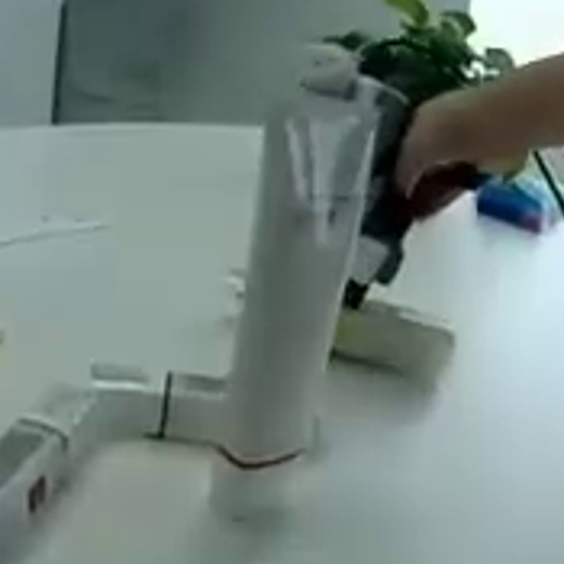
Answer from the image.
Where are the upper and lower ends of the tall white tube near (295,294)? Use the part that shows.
(333,69) and (246,519)
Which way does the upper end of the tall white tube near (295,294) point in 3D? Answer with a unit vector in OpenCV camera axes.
x=0.18, y=-0.94, z=-0.30
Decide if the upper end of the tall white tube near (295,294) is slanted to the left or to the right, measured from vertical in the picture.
right
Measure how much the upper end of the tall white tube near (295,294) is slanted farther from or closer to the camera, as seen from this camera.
closer by 21 degrees
